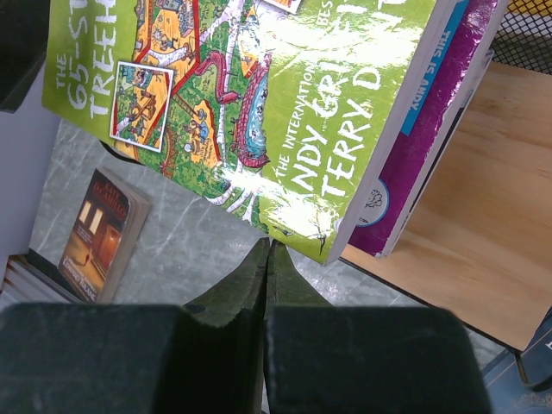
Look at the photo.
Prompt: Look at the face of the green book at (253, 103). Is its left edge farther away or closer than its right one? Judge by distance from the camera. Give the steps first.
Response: Normal (right, down, forward): [-0.50, 0.10, -0.86]
Result: Farther away

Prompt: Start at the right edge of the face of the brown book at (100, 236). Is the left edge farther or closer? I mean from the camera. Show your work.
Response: Normal (right, down, forward): [-0.52, -0.06, -0.85]
Result: Farther

